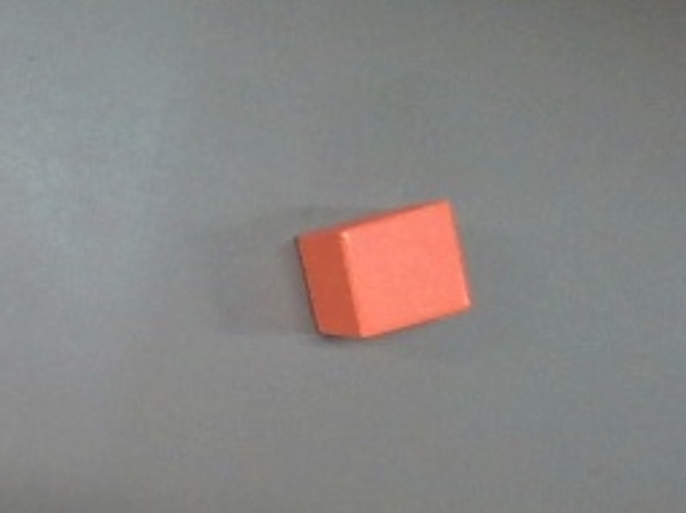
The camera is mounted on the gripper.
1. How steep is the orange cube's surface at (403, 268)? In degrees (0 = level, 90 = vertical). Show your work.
Normal (right, down, forward): (0.40, 0.00, -0.92)
Up: (0.41, -0.01, -0.91)
Result: 1 degree
